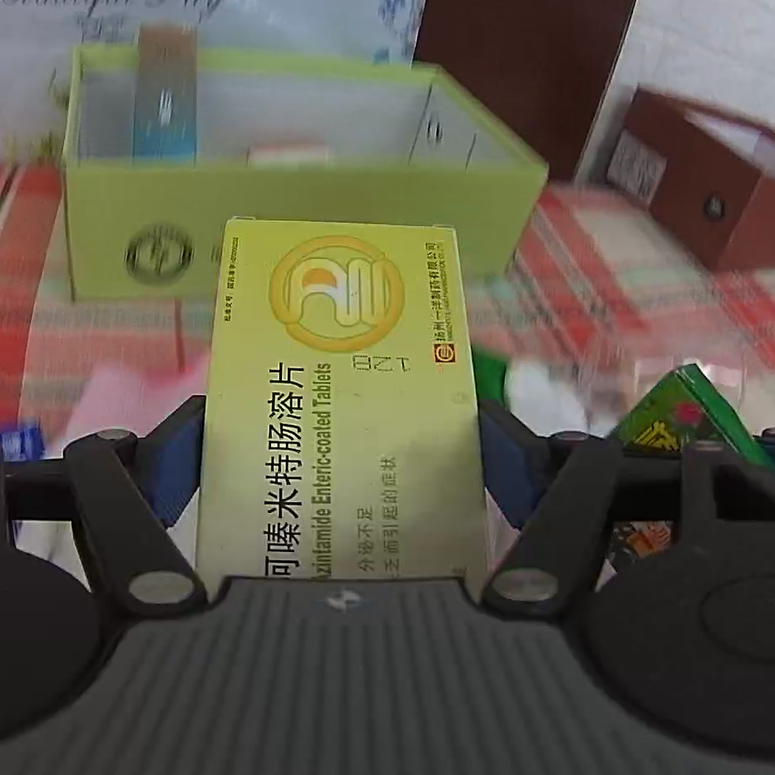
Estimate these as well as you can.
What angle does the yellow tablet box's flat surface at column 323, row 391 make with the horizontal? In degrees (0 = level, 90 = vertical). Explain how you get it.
Normal (right, down, forward): [0.10, -0.33, -0.94]
Up: [0.26, -0.65, -0.72]
Result: 24 degrees.

